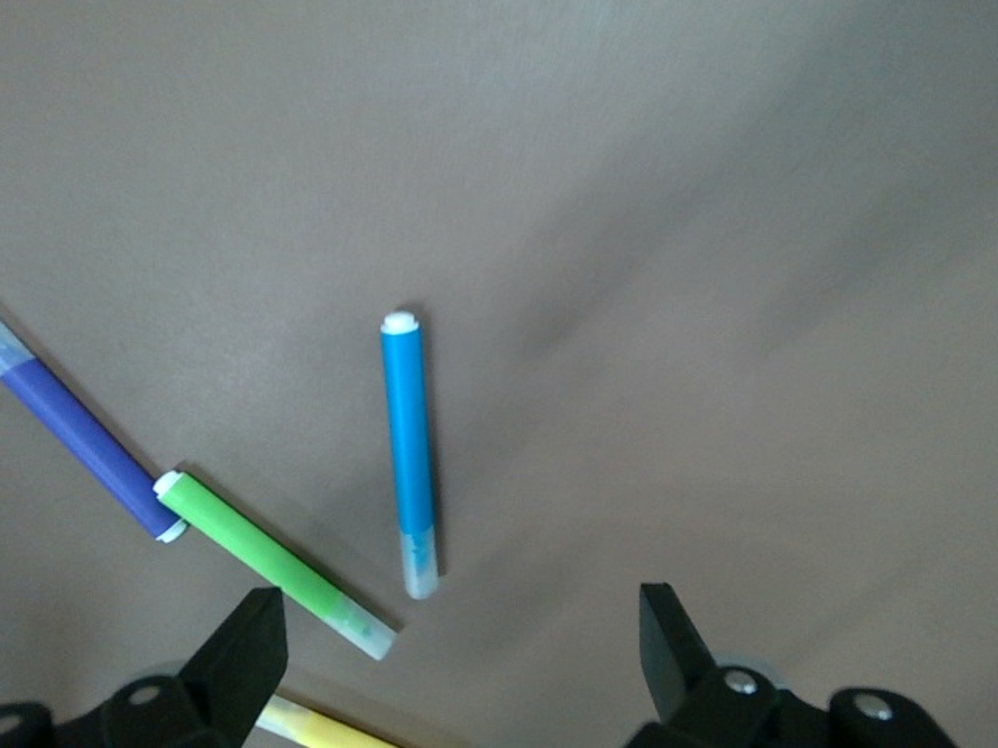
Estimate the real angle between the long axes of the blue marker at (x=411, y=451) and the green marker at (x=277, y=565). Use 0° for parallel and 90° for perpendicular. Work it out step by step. Ends: lower (x=424, y=599); upper (x=400, y=310)
Axis, upper to lower (right, down, forward): (0.02, 0.94, 0.35)
Other ends: right (x=390, y=647); left (x=160, y=478)
Other axis, left to right: (0.70, 0.67, 0.25)
Result: 43°
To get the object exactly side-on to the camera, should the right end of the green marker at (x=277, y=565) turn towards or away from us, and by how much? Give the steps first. Ends: right (x=390, y=647); left (x=160, y=478)
Axis, left to right (right, down, forward): (0.70, 0.67, 0.25)
Result: turn it towards us by 11°
